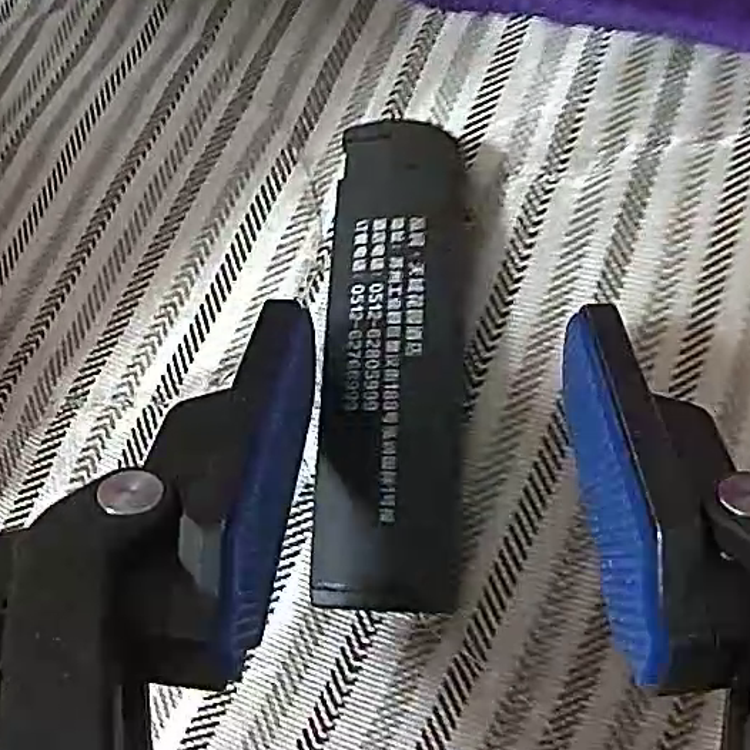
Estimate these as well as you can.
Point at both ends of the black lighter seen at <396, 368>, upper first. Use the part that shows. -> <413, 121> and <380, 612>
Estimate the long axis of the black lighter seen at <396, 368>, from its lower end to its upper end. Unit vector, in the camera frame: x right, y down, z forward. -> (0.08, -0.96, 0.28)
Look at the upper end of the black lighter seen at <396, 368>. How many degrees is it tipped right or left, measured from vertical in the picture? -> 4 deg right
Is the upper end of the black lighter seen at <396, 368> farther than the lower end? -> Yep
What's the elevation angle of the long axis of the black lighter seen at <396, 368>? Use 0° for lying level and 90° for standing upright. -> 0 deg
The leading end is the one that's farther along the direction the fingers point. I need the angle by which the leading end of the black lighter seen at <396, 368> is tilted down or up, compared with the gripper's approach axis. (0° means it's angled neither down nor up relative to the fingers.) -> 41 deg up
